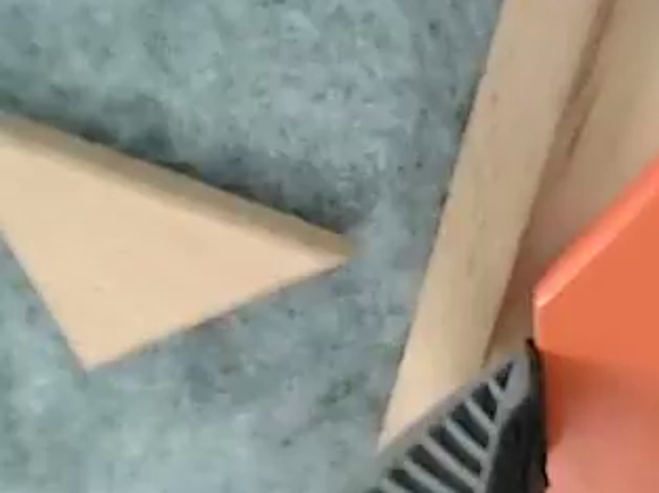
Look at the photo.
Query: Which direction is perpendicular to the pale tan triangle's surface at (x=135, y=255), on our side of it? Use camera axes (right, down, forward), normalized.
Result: (-0.28, 0.31, -0.91)
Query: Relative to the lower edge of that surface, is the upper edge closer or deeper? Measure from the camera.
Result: closer
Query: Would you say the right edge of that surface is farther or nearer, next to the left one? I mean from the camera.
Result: nearer
